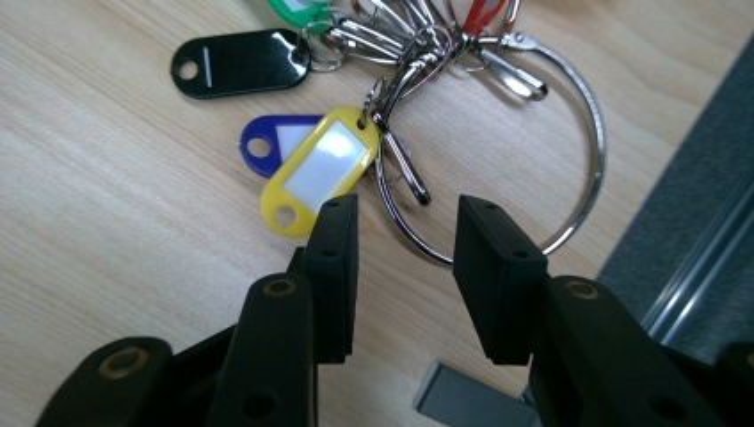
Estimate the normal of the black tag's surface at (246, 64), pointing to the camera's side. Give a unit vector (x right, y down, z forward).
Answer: (0.04, 0.07, -1.00)
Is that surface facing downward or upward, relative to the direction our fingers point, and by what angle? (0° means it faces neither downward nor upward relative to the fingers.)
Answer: 14 deg up
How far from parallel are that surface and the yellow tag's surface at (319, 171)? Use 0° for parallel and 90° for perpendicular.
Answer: 1 deg
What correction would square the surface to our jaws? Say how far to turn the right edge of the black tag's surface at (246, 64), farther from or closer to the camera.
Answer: turn it 2 deg closer to the camera
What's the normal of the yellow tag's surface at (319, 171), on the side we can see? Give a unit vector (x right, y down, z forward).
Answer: (0.06, 0.06, -1.00)
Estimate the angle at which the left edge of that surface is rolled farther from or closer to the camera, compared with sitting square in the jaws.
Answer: 3 deg closer
